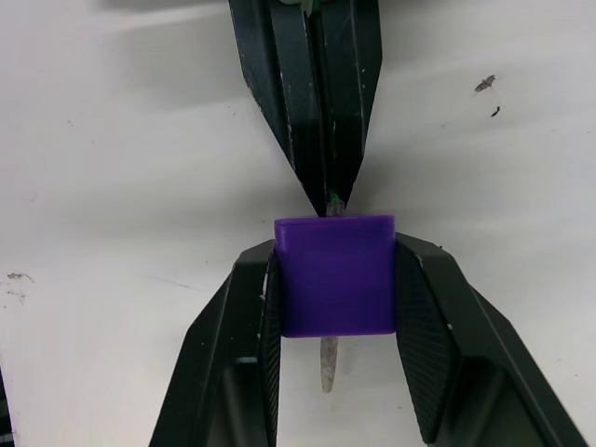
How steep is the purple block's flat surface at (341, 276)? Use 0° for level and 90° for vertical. 4°
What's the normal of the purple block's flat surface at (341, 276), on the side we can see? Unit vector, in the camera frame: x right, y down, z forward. x=0.00, y=0.05, z=-1.00
